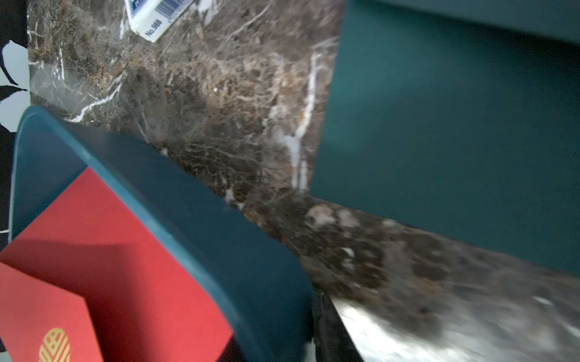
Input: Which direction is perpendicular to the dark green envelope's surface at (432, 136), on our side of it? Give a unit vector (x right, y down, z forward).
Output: x=-0.44, y=0.03, z=-0.90
